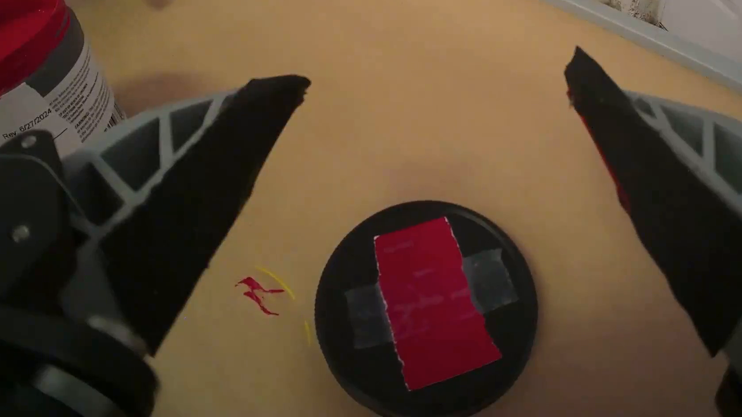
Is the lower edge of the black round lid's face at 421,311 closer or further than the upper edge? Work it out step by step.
Normal (right, down, forward): (-0.13, -0.47, -0.87)
Result: closer

